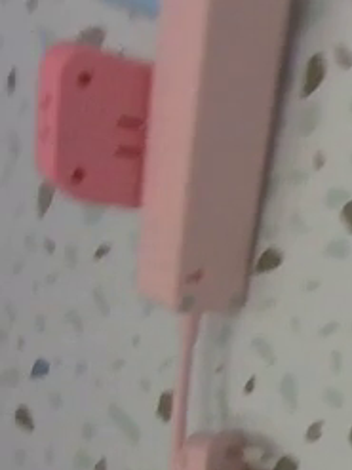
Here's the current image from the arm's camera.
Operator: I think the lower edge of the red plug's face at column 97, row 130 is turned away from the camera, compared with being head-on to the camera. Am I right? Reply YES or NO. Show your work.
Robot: Normal (right, down, forward): (0.43, 0.29, -0.85)
Result: YES
